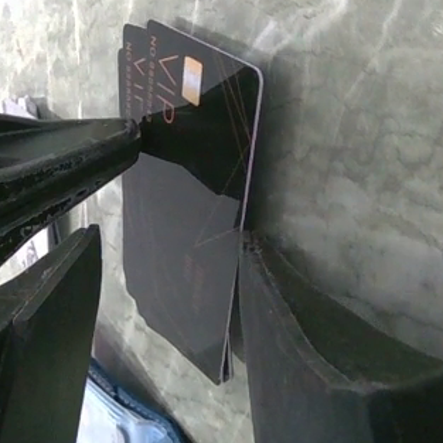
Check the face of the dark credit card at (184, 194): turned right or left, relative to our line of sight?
left
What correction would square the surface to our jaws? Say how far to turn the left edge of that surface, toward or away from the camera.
turn it 56 degrees toward the camera
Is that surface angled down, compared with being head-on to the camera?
yes
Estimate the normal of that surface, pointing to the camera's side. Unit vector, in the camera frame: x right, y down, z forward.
x=-0.81, y=0.23, z=-0.53
